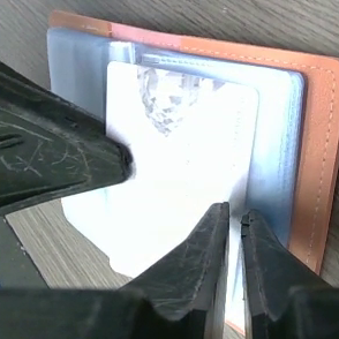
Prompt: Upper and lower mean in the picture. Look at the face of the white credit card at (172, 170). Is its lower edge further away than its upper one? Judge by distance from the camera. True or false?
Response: true

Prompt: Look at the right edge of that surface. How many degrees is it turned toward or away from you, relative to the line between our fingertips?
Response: toward by 32°

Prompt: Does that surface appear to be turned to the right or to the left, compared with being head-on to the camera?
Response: left

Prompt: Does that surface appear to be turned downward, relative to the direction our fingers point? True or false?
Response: false

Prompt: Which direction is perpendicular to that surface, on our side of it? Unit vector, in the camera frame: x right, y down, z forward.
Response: x=-0.65, y=0.28, z=-0.70

